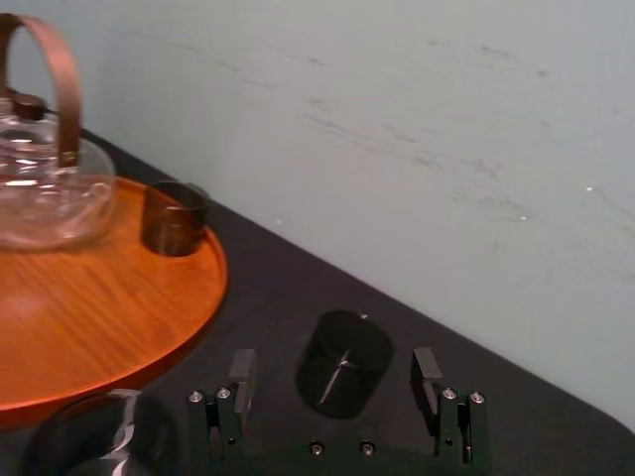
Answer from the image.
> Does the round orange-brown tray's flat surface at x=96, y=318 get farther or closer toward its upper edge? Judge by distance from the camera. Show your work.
Normal (right, down, forward): x=0.30, y=-0.84, z=-0.45
Result: Farther
